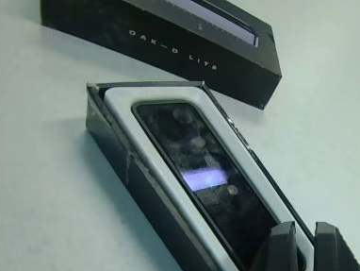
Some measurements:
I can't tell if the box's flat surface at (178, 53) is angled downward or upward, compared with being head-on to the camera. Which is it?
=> Downward.
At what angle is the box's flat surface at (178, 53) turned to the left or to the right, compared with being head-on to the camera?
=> To the left by 4°.
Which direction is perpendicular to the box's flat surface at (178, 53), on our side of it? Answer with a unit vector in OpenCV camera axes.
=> [-0.05, 0.67, -0.74]
